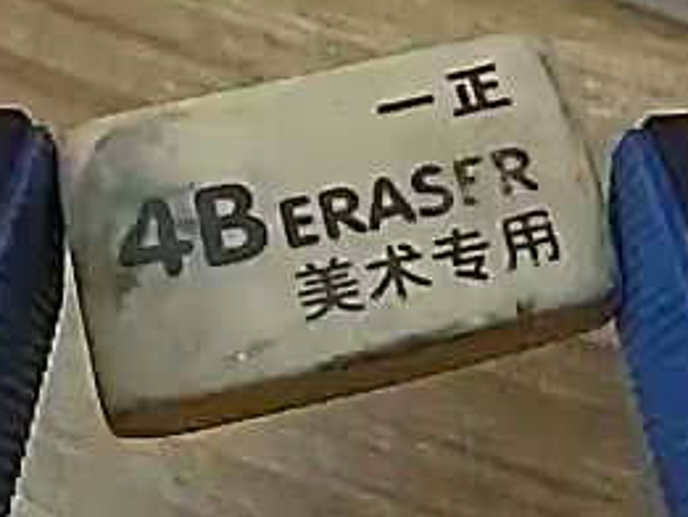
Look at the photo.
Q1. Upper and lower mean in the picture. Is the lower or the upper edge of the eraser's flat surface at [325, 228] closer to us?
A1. lower

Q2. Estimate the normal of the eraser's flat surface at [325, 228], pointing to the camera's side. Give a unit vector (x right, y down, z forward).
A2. (0.01, -0.31, -0.95)

